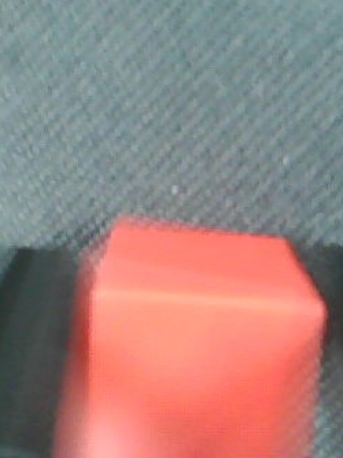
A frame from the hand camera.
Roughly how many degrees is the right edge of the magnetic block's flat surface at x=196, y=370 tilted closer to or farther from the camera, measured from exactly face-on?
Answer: 4° farther
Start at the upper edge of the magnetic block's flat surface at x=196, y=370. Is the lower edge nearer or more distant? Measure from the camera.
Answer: more distant
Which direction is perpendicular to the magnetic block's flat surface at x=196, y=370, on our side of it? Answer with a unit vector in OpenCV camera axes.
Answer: x=0.03, y=0.31, z=-0.95
